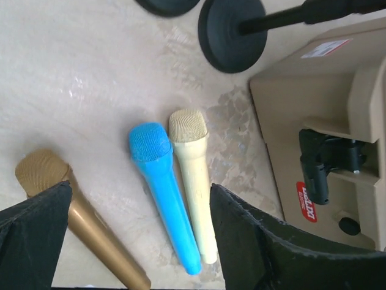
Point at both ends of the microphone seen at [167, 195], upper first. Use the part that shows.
[142, 124] and [194, 275]
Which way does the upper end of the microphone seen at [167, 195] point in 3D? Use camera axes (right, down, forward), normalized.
x=-0.22, y=-0.85, z=-0.47
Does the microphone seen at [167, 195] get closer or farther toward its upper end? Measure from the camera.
Closer.
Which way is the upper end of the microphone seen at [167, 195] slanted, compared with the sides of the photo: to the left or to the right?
Left.
